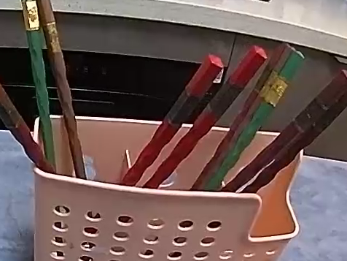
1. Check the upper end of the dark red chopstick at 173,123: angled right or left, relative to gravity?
right
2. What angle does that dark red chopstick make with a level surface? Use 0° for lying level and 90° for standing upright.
69 degrees
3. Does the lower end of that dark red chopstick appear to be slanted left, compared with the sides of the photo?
yes
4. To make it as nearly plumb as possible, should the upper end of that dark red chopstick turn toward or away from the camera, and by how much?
turn it away from the camera by 1 degree
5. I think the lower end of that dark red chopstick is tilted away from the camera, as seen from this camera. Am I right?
yes
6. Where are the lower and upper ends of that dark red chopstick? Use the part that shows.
122,186 and 221,59
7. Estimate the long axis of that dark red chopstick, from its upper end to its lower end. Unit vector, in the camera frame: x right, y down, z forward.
[-0.54, 0.65, 0.53]
